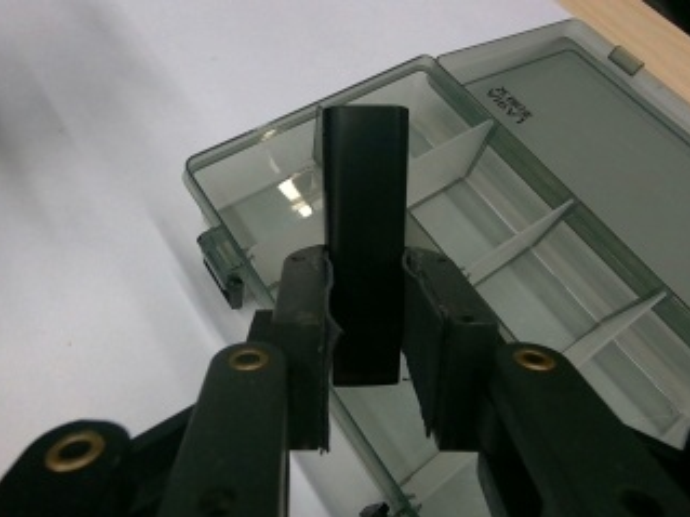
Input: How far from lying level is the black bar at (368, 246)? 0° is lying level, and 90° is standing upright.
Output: 40 degrees.
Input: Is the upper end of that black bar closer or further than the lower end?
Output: Closer.
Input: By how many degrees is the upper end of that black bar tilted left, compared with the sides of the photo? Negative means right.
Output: 0
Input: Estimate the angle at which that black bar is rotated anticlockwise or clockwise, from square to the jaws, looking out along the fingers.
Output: 2 degrees anticlockwise.
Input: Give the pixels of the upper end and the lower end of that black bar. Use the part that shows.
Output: (366, 106) and (369, 384)
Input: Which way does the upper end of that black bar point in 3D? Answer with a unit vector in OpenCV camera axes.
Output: [-0.02, -0.97, -0.23]
